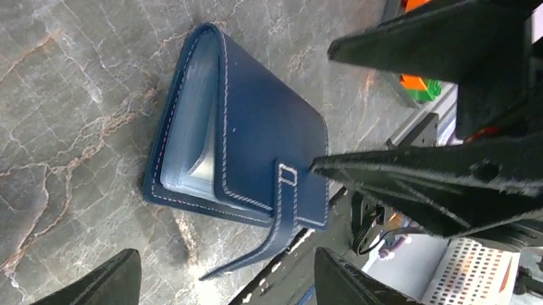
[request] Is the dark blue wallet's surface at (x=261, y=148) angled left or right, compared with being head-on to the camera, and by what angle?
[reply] 57 deg right
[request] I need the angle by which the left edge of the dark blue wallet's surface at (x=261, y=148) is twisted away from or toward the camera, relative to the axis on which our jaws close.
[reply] 51 deg toward
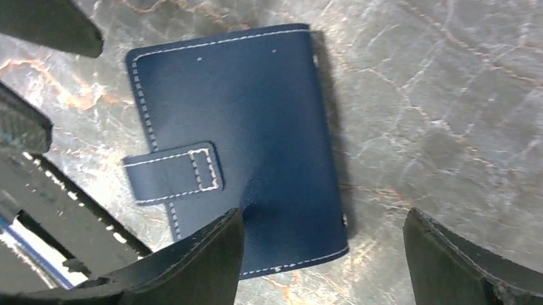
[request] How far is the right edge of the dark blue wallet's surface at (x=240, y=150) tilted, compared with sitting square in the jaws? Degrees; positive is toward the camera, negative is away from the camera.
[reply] -7
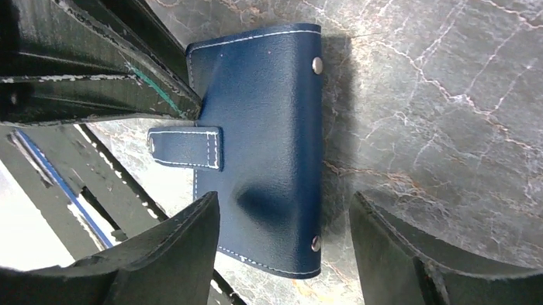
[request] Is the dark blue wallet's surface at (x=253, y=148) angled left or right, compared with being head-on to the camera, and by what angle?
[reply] 43 deg left
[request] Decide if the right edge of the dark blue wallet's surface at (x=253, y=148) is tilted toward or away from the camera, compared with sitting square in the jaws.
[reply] toward
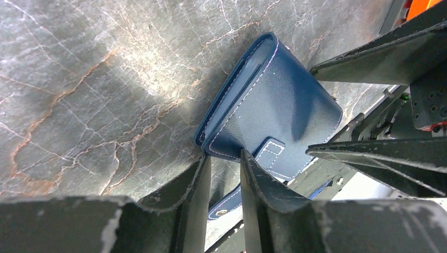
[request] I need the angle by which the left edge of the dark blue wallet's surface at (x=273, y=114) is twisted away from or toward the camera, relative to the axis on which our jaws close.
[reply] 27 deg toward
